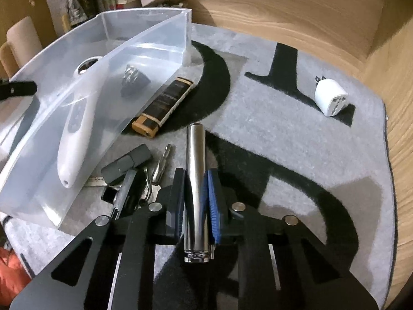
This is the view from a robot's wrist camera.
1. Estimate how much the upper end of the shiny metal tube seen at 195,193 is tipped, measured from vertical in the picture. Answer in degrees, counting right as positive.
-2
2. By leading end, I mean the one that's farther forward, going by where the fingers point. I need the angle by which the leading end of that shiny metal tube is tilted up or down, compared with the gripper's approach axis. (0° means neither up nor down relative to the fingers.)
37° up
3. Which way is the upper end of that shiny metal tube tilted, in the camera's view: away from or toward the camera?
away from the camera
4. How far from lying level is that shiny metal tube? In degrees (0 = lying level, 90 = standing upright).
2°
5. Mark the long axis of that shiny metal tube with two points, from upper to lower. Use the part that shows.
194,123 and 197,262
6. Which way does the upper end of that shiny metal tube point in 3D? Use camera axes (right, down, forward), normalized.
(-0.06, -0.86, 0.51)
